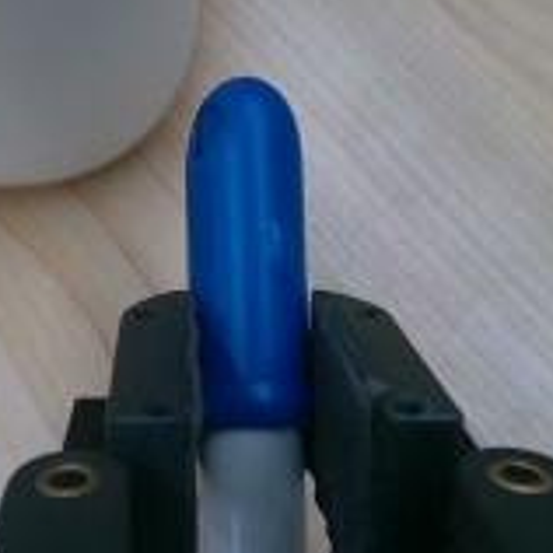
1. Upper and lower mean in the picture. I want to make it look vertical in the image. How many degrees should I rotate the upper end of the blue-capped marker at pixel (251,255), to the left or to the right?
Turn it to the right by 1 degree.
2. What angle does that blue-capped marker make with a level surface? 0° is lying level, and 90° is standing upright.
12 degrees.
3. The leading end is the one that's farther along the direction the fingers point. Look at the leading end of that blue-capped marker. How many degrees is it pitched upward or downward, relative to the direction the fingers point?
Upward by 62 degrees.
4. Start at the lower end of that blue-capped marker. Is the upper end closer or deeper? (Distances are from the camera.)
Deeper.
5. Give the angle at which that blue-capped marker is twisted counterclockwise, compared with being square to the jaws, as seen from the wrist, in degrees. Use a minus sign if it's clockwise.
0
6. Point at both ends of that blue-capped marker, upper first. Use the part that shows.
(248,78) and (252,428)
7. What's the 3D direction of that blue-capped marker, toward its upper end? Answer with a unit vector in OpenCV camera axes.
[-0.02, -0.98, 0.20]
